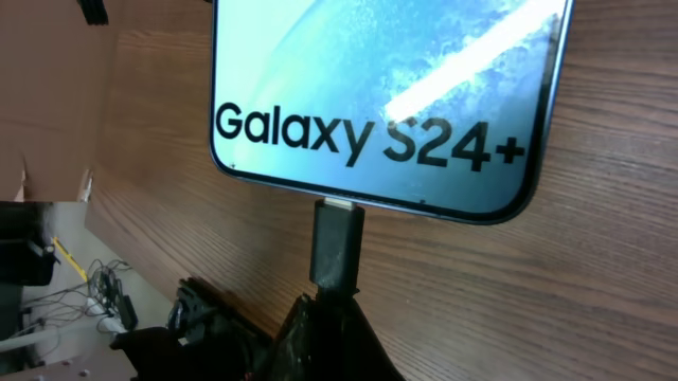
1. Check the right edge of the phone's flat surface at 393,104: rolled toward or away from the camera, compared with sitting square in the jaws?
Toward the camera
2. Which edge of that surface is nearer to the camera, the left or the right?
The right edge
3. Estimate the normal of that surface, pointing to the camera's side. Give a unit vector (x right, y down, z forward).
x=-0.37, y=0.13, z=-0.92
